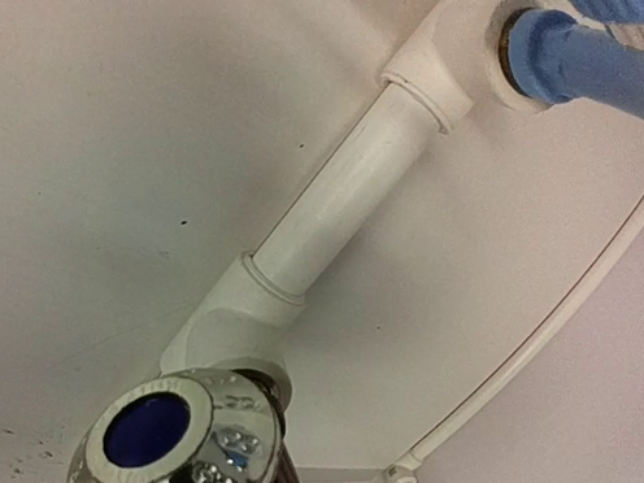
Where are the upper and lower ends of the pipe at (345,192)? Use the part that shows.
(420,101) and (270,283)
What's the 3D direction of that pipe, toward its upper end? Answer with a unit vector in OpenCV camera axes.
[0.64, -0.76, -0.14]
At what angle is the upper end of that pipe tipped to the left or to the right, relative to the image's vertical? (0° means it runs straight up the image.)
39 deg right
